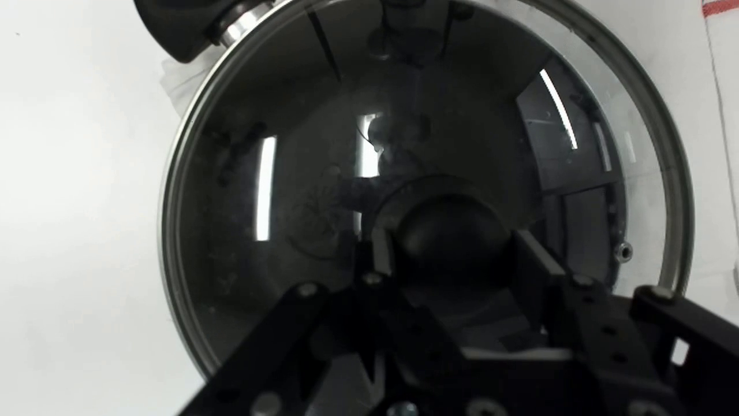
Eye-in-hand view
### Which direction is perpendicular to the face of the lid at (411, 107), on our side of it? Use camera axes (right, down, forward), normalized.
[0.02, 0.09, -1.00]

